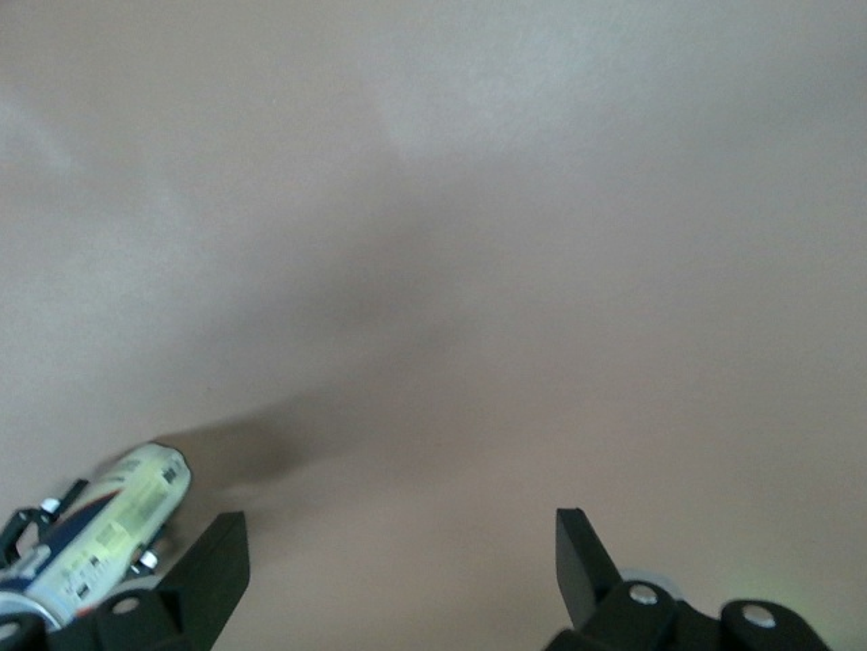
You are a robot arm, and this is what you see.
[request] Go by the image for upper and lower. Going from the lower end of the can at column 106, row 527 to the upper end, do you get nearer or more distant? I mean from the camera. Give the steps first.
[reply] Ends: upper column 174, row 449; lower column 19, row 625
Axis, lower to upper (right, down, forward): (-0.04, -0.28, 0.96)
Result: more distant
